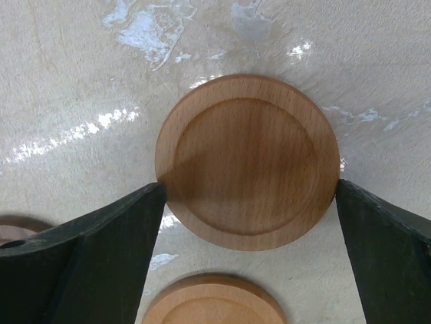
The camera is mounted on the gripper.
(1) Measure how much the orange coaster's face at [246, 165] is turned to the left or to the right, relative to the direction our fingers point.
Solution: Left by 1 degree
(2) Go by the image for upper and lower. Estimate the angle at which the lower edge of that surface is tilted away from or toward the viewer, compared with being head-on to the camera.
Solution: Away by 19 degrees
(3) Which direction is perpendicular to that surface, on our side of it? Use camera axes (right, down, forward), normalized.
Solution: [-0.12, 0.31, -0.94]
